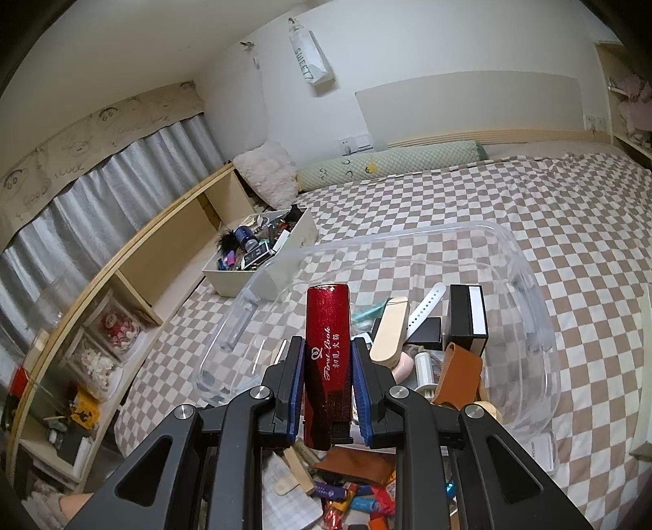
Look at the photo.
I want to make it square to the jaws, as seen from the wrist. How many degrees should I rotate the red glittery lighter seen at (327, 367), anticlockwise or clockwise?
0 deg
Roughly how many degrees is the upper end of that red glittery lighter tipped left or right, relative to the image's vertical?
0 deg
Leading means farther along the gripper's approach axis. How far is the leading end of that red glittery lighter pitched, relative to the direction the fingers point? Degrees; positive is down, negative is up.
-49
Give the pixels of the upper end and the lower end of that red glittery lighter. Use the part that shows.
(328, 283) and (327, 450)
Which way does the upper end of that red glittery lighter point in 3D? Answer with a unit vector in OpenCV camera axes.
(0.01, -0.87, 0.49)
